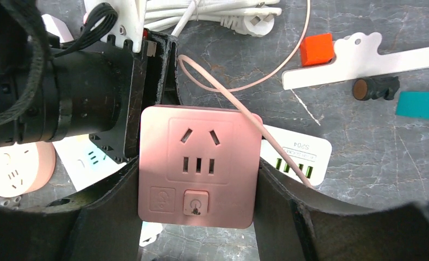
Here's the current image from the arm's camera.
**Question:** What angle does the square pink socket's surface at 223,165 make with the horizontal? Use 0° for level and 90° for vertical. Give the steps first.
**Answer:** Normal (right, down, forward): (0.03, 0.09, -1.00)
Up: (-0.12, 0.02, -0.99)
Result: 9°.

